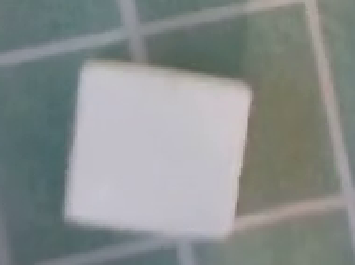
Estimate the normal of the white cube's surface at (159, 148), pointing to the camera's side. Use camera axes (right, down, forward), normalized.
(0.02, 0.22, -0.98)

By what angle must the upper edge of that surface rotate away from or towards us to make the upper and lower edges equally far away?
turn it 13° away from us

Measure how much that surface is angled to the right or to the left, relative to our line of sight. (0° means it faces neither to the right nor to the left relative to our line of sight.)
0°

